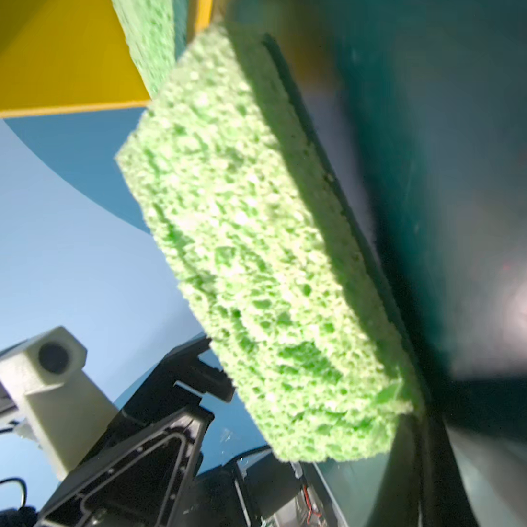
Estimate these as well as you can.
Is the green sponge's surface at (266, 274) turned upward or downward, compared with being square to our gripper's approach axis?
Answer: upward
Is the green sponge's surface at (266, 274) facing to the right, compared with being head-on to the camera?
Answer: no
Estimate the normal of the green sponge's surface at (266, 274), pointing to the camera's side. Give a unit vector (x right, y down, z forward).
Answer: (-0.67, 0.34, -0.66)
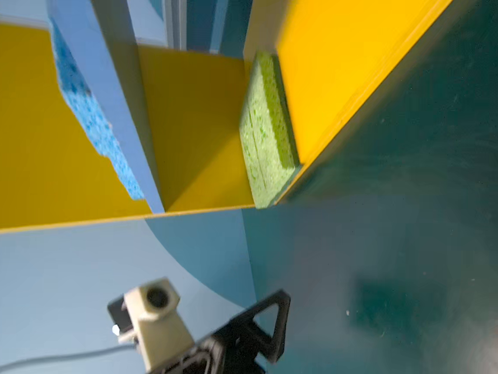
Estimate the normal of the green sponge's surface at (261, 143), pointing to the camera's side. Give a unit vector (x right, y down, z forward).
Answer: (-0.97, 0.12, -0.20)
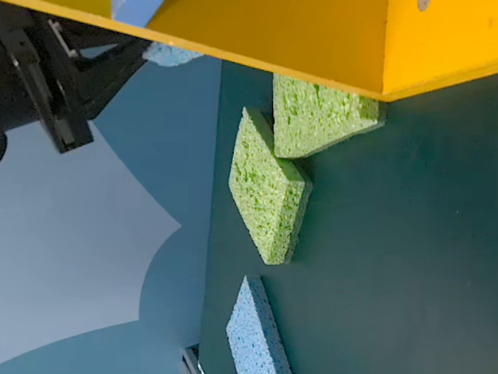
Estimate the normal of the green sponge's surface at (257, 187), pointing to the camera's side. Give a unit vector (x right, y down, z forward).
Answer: (-0.94, -0.08, -0.35)
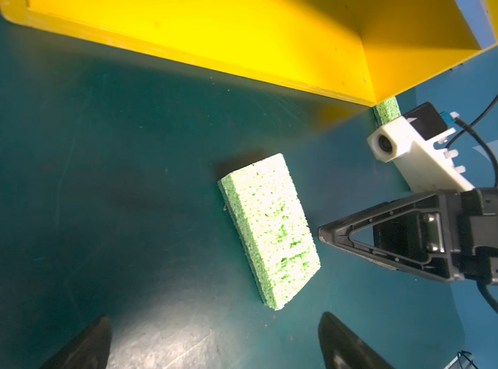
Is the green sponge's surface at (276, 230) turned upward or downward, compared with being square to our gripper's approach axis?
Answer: upward
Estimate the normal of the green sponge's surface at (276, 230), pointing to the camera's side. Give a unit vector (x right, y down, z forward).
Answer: (0.62, -0.19, -0.76)
